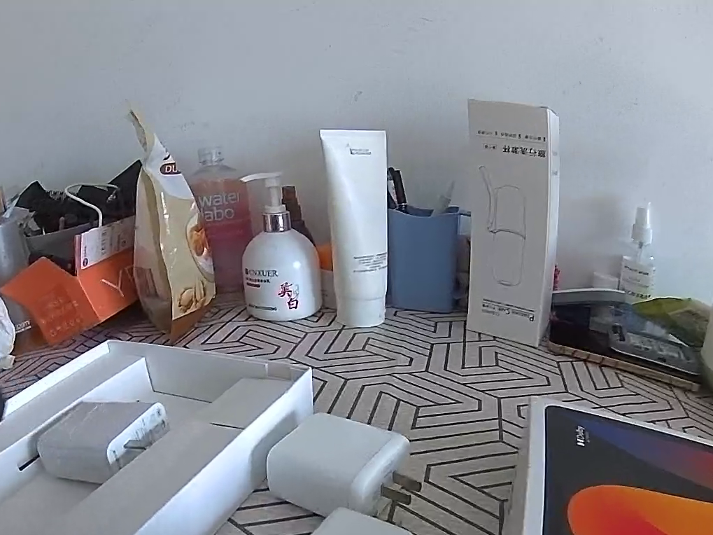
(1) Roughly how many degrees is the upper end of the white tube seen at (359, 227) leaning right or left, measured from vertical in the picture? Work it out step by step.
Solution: Ends: upper (352, 128); lower (363, 326)
Result: left by 3°
